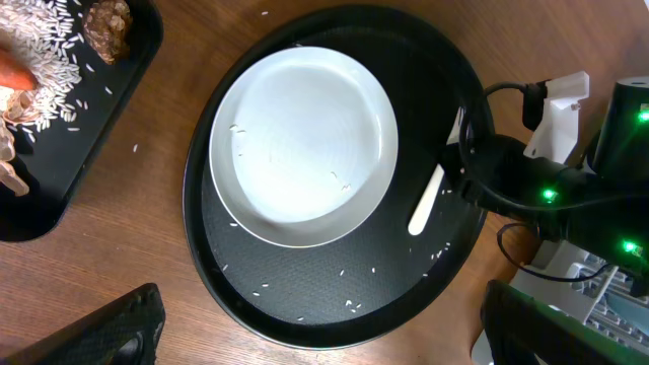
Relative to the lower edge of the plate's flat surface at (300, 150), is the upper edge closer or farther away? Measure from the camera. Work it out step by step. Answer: Normal (right, down, forward): x=0.39, y=0.25, z=-0.89
Result: Closer.
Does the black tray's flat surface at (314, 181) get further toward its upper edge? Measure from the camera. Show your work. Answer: Normal (right, down, forward): x=0.40, y=0.24, z=-0.89
Result: No.
